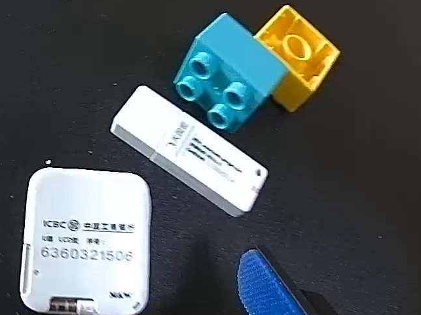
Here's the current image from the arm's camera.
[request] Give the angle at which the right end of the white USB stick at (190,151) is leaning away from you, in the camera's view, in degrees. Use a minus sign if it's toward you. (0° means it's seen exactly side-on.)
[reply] 3
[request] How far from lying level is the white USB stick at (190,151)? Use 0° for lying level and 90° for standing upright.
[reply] 1 degree
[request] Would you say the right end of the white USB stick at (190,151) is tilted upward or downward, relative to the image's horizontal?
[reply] down
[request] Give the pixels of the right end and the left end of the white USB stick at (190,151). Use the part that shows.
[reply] (255,200) and (124,103)
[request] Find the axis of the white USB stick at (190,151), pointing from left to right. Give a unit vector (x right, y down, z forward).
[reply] (0.80, 0.59, 0.11)
